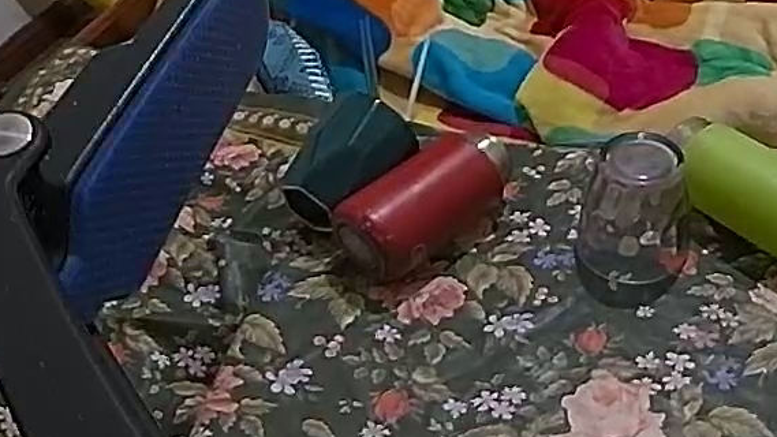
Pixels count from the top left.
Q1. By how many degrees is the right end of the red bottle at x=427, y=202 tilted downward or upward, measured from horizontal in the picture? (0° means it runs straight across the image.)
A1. 37° up

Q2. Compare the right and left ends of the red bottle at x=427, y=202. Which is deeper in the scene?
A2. right

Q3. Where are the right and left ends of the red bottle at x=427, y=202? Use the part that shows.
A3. x=503, y=142 and x=349, y=260

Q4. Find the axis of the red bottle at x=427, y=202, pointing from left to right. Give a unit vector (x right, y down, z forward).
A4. x=0.70, y=-0.55, z=0.46

